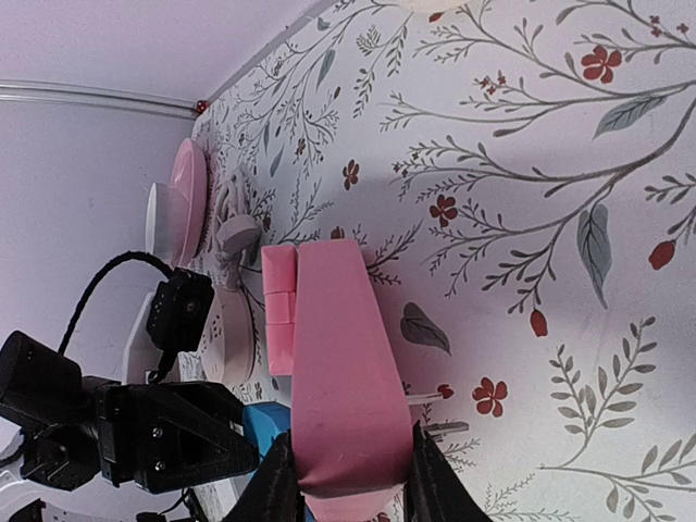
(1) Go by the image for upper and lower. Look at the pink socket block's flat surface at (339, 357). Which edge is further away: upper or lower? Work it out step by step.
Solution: Normal (right, down, forward): [0.00, -0.89, -0.46]
Result: the upper edge
